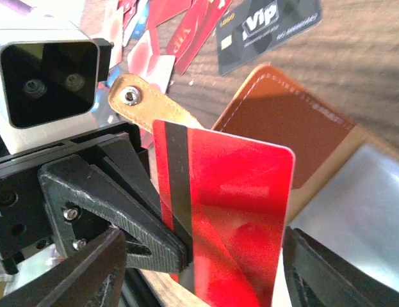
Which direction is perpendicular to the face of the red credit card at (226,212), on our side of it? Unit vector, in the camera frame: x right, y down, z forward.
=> [-0.56, 0.35, -0.75]
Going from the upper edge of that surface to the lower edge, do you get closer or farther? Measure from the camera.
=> farther
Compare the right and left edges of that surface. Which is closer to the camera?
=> the right edge
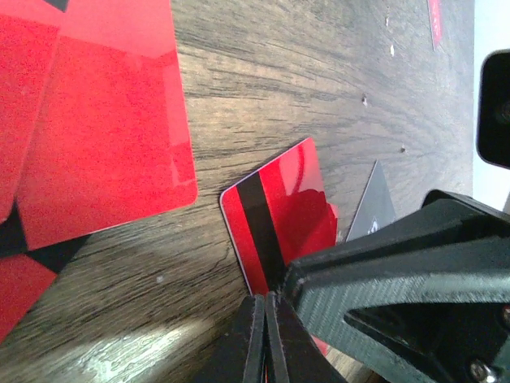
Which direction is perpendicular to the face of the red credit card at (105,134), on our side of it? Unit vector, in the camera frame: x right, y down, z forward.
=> [0.79, 0.00, -0.61]
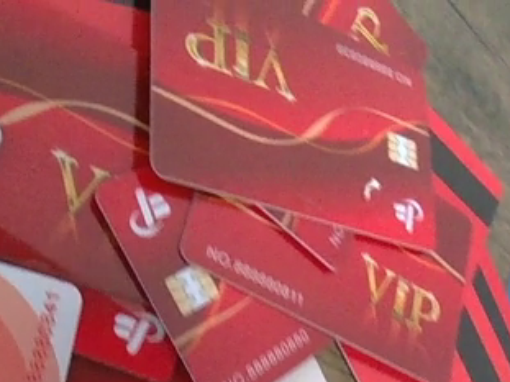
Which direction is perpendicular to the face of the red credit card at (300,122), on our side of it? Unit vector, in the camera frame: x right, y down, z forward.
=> [0.53, -0.38, -0.76]
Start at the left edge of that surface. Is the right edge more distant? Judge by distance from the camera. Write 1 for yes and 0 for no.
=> 1
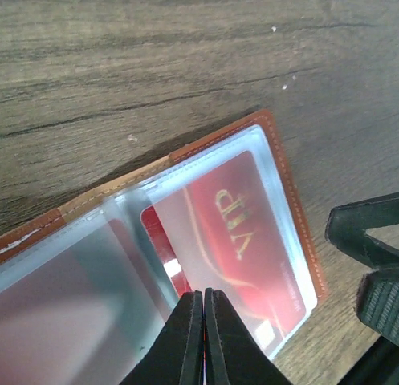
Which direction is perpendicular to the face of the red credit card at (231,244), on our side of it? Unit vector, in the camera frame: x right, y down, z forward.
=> [0.54, 0.03, -0.84]
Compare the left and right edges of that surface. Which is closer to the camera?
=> the left edge
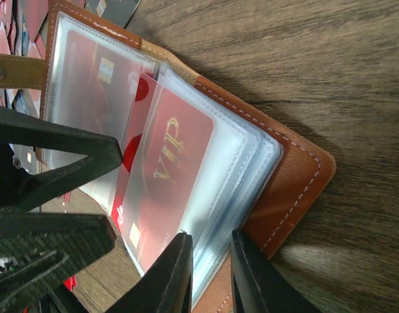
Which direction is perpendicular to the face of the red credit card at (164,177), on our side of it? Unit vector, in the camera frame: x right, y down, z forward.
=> [-0.68, 0.10, -0.73]
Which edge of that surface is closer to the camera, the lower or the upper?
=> the upper edge
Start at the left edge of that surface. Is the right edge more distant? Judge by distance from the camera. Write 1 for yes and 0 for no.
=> 0
